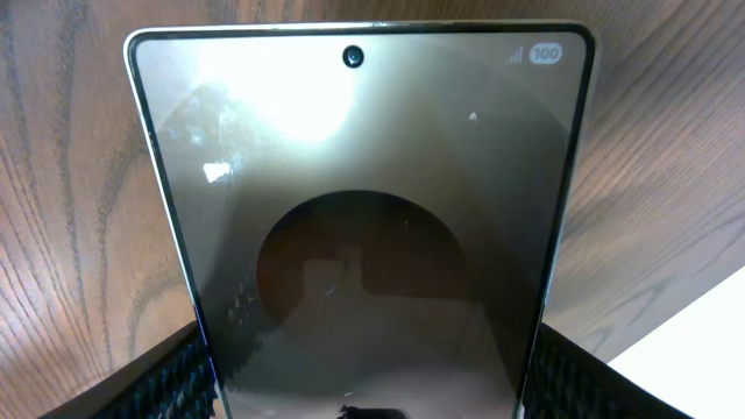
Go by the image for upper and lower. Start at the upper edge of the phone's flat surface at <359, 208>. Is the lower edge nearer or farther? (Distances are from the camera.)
Farther.
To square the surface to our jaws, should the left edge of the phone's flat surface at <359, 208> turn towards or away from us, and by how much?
Turn it 1° towards us.
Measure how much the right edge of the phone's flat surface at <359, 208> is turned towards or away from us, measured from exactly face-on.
4° towards.
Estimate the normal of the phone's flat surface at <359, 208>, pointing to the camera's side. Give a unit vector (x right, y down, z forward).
[-0.02, 0.42, -0.90]
